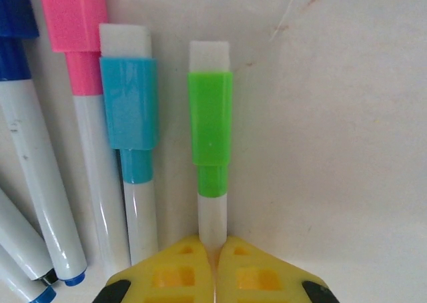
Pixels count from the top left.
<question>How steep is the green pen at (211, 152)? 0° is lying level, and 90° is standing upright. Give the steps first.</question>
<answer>Ends: lower (215, 261); upper (207, 41)
Axis, upper to lower (right, down, forward): (0.03, 0.91, 0.41)
Up: (-0.03, 0.32, -0.95)
Result: 5 degrees</answer>
